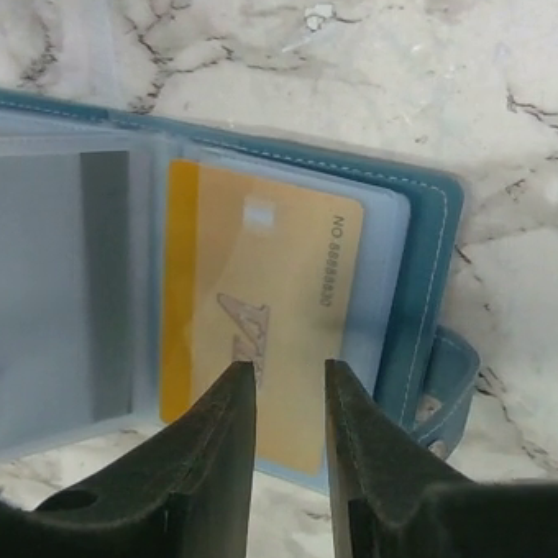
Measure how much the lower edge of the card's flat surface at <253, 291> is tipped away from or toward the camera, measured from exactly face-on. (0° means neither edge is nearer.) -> away by 24°
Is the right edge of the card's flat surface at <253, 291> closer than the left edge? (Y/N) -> Y
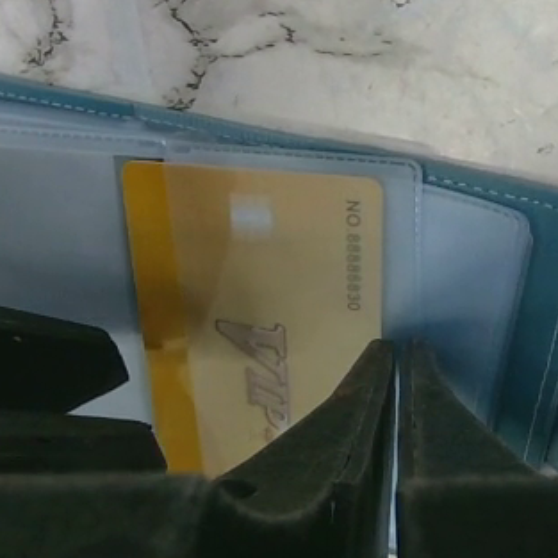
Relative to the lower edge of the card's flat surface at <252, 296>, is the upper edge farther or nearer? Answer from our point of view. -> nearer
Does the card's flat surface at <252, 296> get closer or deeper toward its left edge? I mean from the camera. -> deeper
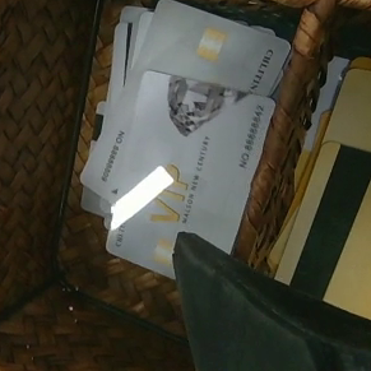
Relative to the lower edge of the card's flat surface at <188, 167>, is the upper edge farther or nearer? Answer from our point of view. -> nearer
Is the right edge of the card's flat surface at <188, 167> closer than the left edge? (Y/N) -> Y
